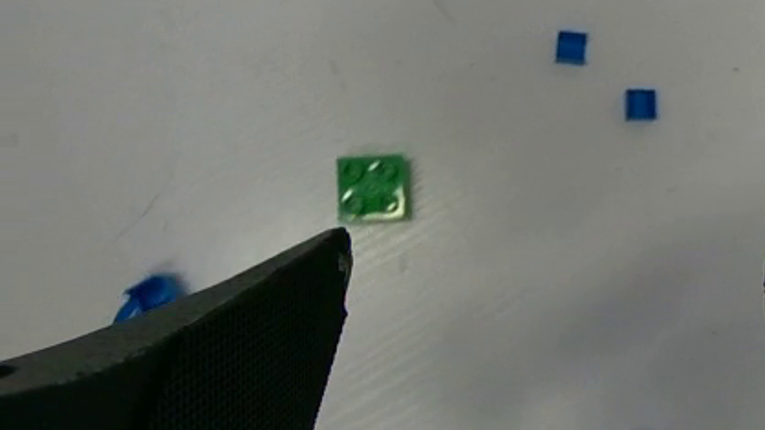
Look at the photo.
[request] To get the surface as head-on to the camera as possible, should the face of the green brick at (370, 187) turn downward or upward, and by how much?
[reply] turn it down by 6°
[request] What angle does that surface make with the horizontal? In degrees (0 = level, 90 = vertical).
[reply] 4°
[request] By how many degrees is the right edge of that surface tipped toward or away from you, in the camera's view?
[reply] toward by 4°
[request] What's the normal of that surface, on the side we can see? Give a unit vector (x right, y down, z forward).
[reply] x=-0.06, y=-0.07, z=-1.00
